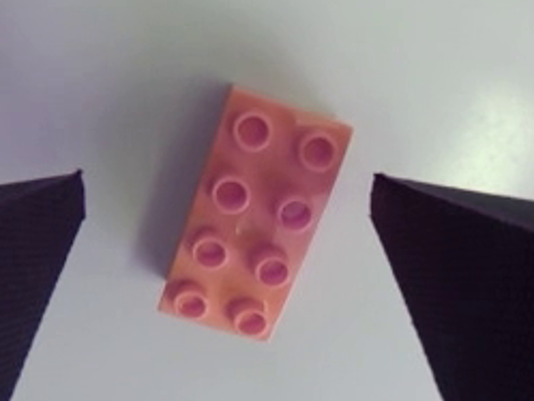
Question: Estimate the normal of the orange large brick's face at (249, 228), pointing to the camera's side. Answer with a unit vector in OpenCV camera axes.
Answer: [0.02, 0.30, -0.95]

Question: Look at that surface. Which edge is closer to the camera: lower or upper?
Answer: upper

